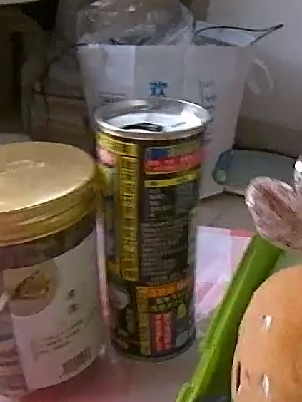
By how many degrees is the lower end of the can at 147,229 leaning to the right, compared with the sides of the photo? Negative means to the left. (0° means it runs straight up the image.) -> 2
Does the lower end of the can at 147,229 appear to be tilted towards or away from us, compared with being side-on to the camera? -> away
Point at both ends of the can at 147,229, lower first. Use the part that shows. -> 155,359 and 146,99
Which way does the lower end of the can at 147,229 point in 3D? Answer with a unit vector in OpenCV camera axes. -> [0.03, 0.90, 0.44]
